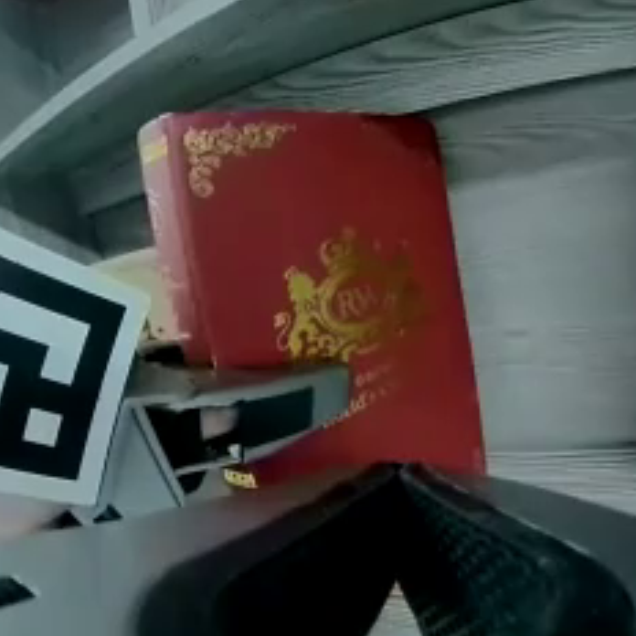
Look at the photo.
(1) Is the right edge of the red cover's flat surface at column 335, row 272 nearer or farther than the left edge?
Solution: farther
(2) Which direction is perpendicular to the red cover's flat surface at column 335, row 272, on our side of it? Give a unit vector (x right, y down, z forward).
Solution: (0.54, 0.08, -0.84)
